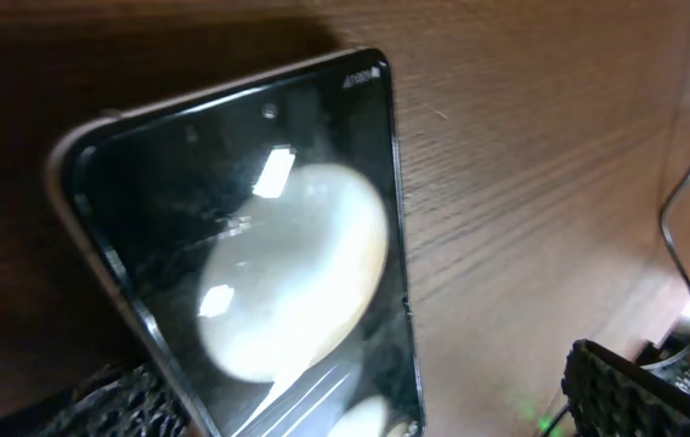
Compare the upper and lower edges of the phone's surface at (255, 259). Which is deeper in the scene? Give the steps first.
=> Normal (right, down, forward): (0.60, 0.32, -0.73)
Result: Lower.
